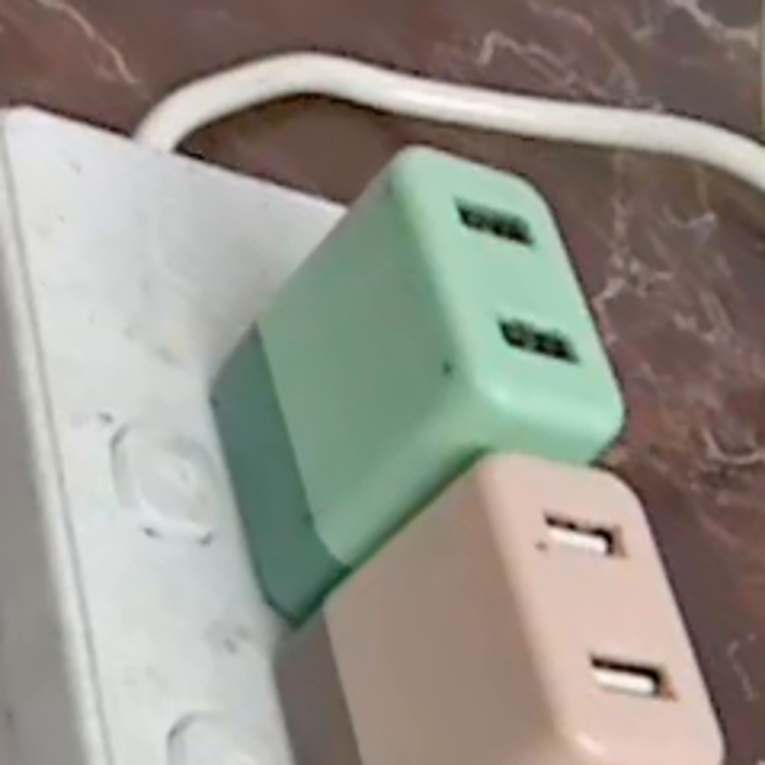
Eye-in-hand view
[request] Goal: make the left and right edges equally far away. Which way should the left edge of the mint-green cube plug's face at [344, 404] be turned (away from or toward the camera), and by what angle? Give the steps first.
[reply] Normal (right, down, forward): [-0.77, -0.18, -0.61]
Result: turn it 53° toward the camera
